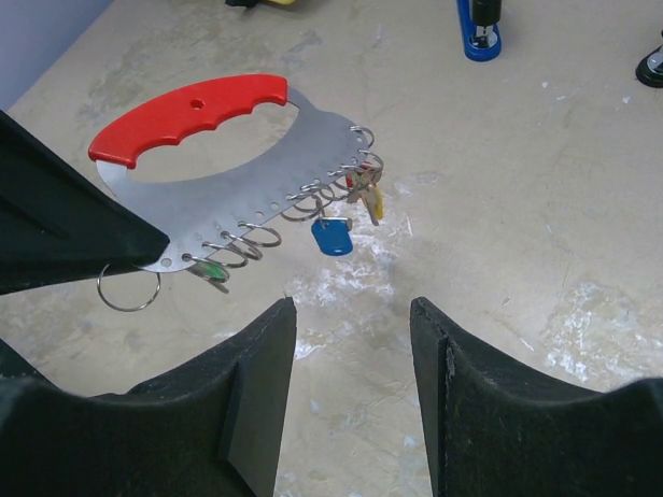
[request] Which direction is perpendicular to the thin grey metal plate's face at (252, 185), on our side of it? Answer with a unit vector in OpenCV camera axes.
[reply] x=0.23, y=-0.51, z=-0.83
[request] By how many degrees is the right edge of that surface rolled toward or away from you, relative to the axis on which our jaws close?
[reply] 16 deg away from me.
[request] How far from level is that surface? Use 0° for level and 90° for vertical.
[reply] 28 deg.
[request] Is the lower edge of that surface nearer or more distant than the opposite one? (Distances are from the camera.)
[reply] Nearer.
